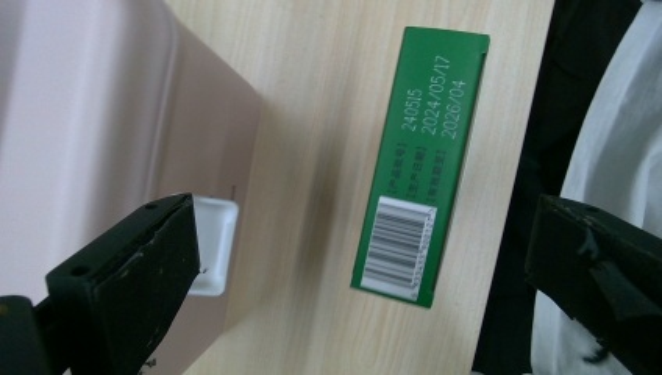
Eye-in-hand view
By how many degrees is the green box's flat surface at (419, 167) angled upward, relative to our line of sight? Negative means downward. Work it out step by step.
Normal (right, down, forward): (-0.18, -0.01, -0.98)
Result: 4
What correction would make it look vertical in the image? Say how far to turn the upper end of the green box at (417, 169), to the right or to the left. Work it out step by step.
Ends: upper (447, 29); lower (389, 298)
Result: Turn it 12 degrees left
